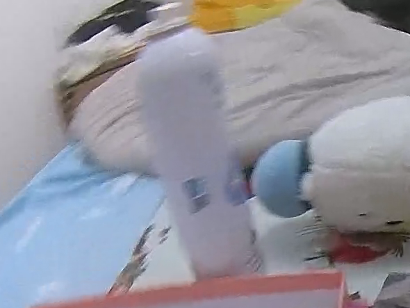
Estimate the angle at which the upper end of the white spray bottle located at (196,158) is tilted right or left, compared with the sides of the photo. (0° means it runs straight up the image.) Left by 12 deg
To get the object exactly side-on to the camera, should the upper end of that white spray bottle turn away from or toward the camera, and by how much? Turn it away from the camera by 19 deg
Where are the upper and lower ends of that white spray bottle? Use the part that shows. (176,32) and (229,282)
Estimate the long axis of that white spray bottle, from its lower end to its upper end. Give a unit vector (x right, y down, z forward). (-0.26, -0.92, -0.30)
